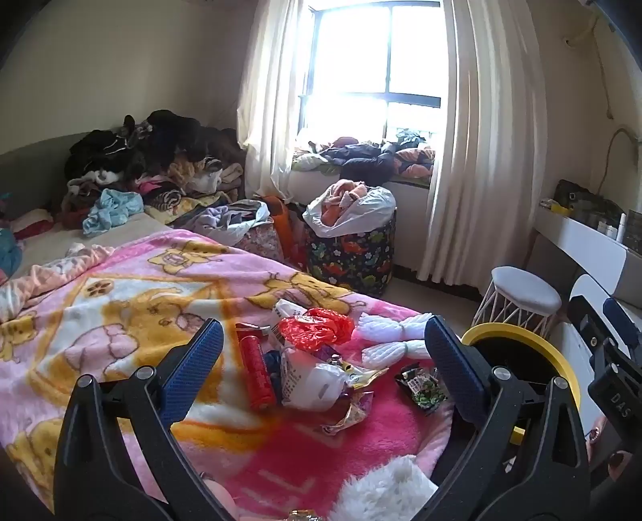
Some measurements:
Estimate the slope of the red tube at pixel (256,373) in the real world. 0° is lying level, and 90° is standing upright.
14 deg
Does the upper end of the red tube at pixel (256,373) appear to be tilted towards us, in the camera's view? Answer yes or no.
no
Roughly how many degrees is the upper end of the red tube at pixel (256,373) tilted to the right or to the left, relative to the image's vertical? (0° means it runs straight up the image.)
13 deg to the left
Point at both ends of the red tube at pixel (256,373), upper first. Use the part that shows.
(248,336) and (265,409)
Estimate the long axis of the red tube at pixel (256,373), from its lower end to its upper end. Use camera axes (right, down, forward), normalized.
[-0.33, -0.63, 0.71]
